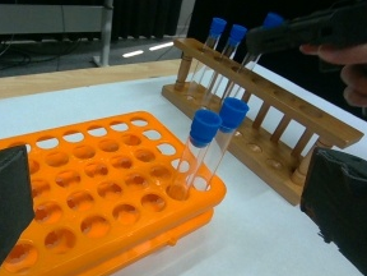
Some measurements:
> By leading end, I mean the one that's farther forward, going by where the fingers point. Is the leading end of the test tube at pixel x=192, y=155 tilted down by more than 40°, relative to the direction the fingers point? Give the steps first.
Ends: lower x=173, y=198; upper x=212, y=111
Axis, upper to lower (right, down, forward): (-0.27, 0.73, 0.62)
Fingers: (-0.15, -0.27, 0.95)
Result: yes
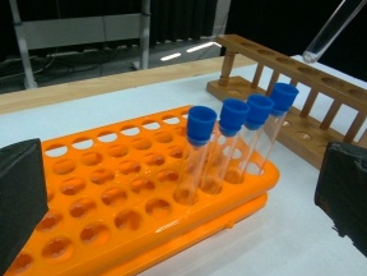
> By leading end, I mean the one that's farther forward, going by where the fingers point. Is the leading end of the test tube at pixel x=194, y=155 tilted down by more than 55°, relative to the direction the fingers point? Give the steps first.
Ends: lower x=182, y=204; upper x=206, y=106
Axis, upper to lower (right, down, forward): (-0.14, 0.76, 0.63)
Fingers: (-0.10, -0.29, 0.95)
Result: yes
